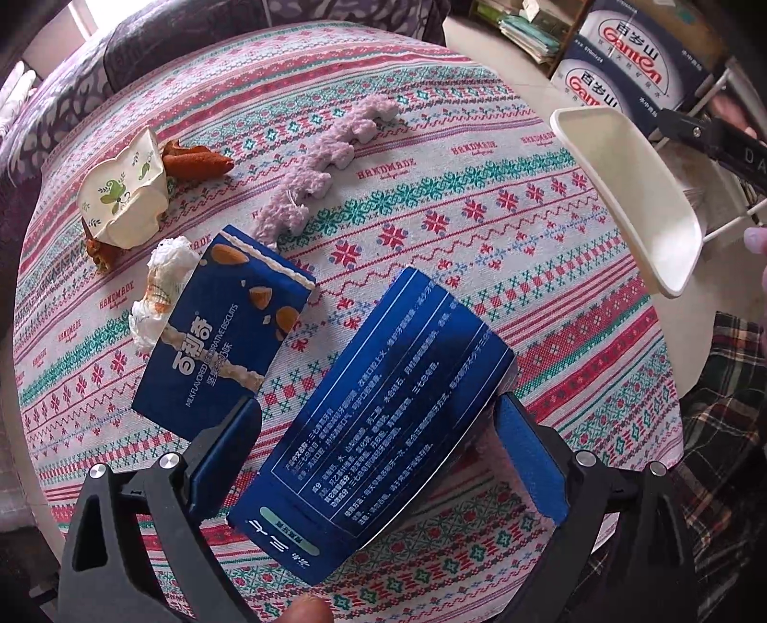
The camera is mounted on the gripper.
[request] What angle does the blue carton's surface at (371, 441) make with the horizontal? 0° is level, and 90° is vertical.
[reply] 7 deg.
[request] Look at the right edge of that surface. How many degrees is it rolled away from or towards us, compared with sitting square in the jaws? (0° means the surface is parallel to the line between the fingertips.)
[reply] 5 deg towards.
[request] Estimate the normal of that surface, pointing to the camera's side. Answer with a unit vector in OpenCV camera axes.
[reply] (-0.06, -0.17, -0.98)
